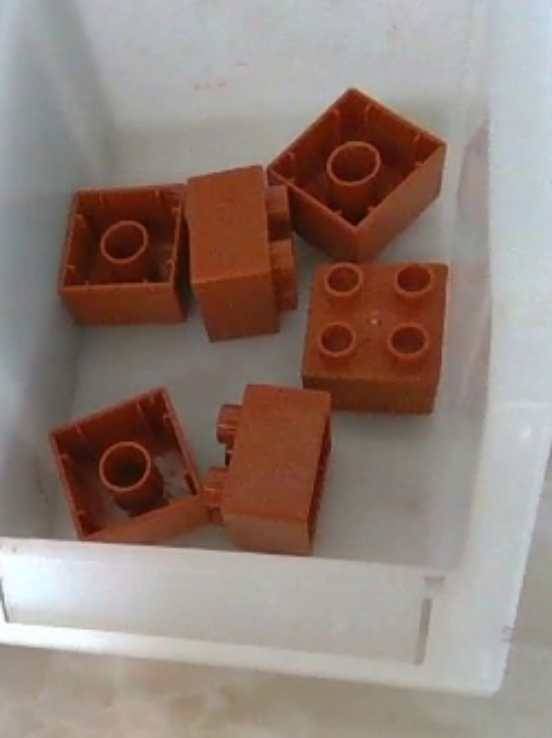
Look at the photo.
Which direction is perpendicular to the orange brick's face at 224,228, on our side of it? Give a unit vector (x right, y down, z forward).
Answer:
(-0.09, -0.42, -0.90)
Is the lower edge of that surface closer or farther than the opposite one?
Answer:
closer
